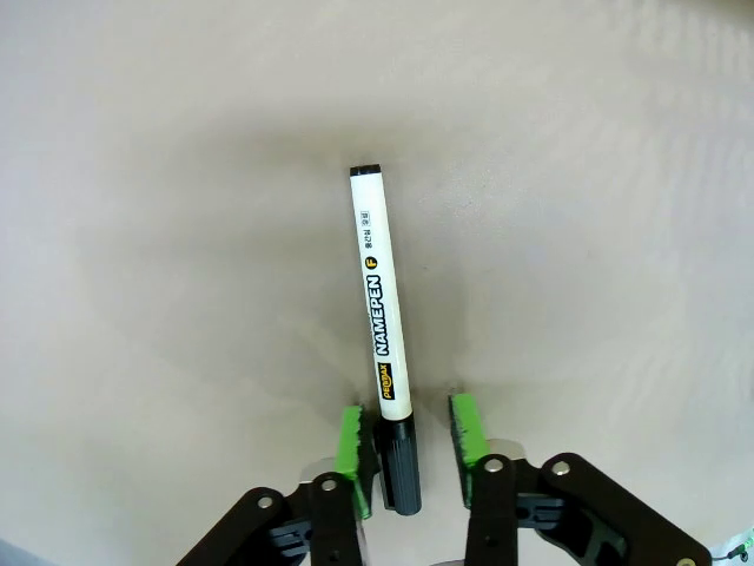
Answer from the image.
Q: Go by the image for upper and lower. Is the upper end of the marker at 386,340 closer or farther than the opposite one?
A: closer
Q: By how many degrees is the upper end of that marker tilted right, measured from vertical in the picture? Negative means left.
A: -7
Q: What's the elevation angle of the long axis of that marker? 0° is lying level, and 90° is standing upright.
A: 4 degrees
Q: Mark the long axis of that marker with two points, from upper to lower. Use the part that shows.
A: 365,165 and 406,515
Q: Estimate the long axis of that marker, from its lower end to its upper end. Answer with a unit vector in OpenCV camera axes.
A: x=-0.11, y=-0.97, z=-0.22
